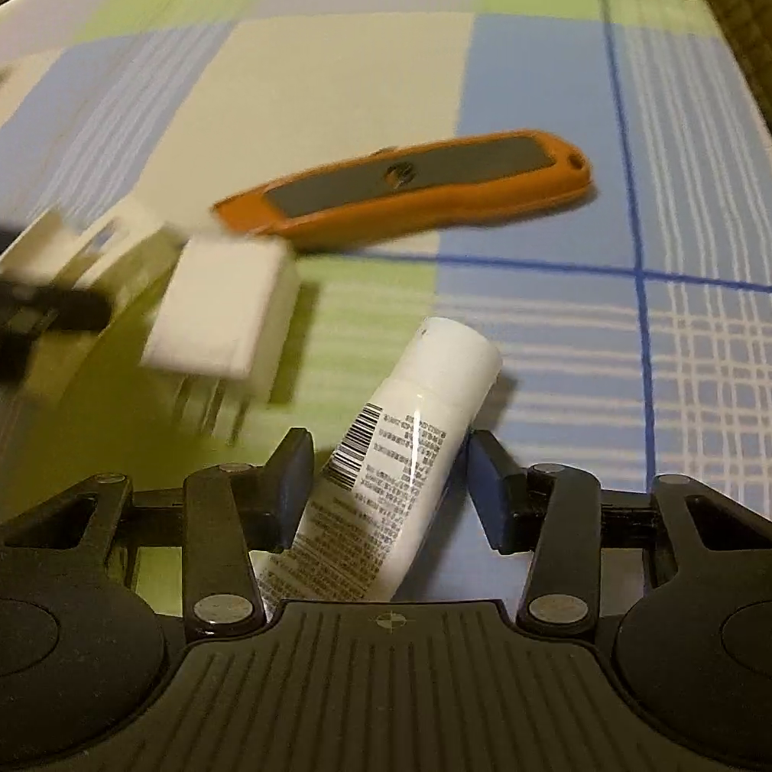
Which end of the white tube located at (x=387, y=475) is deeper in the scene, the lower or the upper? Upper.
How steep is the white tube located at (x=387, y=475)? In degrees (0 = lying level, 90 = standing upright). 1 deg.
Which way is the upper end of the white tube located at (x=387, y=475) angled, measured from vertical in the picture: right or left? Right.
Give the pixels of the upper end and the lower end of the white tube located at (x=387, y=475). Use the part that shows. (x=462, y=324) and (x=309, y=623)
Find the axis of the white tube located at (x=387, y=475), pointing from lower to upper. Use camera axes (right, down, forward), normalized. (0.44, -0.85, 0.29)
